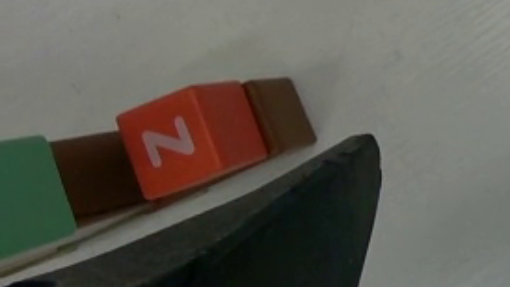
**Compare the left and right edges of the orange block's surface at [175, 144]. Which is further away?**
left

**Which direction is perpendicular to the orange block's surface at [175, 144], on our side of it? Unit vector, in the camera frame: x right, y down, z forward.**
(-0.44, 0.15, -0.89)

